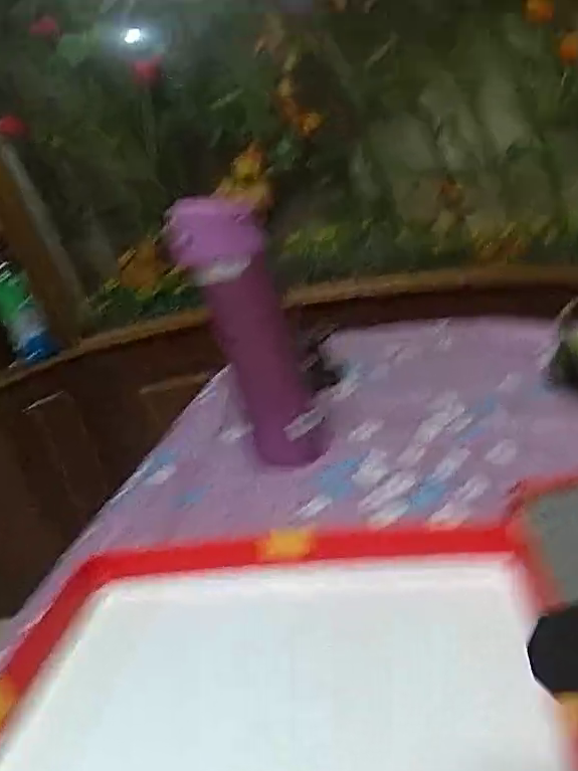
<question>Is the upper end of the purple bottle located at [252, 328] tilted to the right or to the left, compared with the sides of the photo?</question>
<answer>Left</answer>
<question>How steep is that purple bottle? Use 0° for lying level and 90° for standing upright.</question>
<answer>86 degrees</answer>
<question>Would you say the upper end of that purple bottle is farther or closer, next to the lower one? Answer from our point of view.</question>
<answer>Closer</answer>
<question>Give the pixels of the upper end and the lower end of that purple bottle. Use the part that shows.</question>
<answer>[195, 195] and [299, 466]</answer>
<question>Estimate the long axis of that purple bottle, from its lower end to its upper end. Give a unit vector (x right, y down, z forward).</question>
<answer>[-0.27, -0.92, -0.28]</answer>
